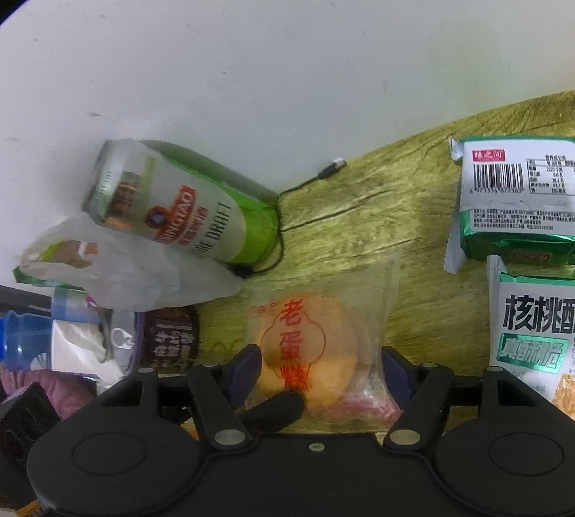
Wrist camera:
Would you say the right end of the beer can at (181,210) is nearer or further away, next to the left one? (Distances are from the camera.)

Further away.

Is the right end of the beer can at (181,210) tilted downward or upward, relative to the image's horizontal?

Downward.

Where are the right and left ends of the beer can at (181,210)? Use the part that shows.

(273,248) and (90,174)

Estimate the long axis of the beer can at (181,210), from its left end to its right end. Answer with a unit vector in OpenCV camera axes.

x=0.65, y=0.26, z=0.71

